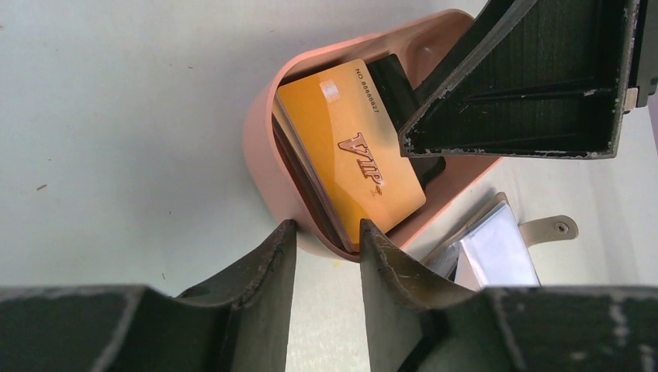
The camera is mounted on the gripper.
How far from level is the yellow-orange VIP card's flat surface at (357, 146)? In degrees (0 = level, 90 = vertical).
3 deg.
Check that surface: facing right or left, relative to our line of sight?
Right.
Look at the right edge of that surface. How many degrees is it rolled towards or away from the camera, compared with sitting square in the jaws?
29 deg away from the camera.
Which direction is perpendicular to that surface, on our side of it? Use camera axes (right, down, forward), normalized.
x=0.49, y=-0.11, z=-0.87
